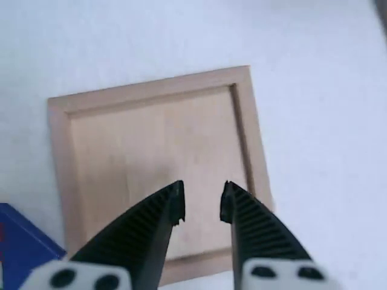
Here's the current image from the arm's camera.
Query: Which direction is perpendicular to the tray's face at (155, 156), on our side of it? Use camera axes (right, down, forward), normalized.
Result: x=0.09, y=0.03, z=-1.00
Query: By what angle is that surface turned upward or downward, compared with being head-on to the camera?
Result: down by 4 degrees
